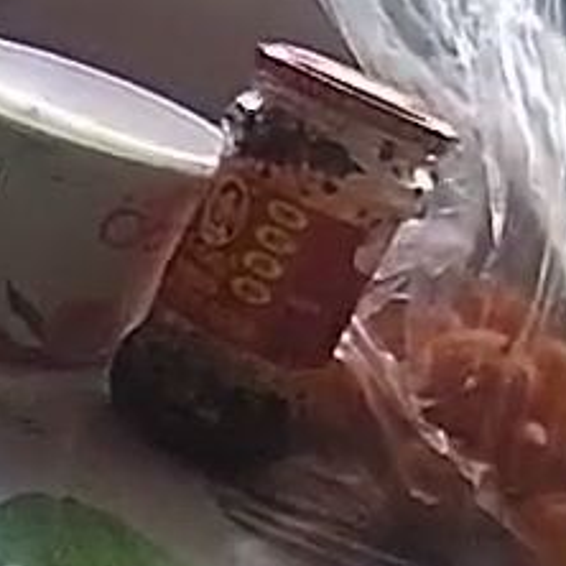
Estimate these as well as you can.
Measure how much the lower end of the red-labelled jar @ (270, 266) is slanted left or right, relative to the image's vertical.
left by 25 degrees
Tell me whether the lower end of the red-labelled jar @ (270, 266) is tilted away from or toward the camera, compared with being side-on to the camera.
away from the camera
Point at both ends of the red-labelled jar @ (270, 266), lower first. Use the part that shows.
(179, 462) and (363, 73)
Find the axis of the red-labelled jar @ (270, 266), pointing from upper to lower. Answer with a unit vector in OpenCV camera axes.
[-0.41, 0.88, 0.24]
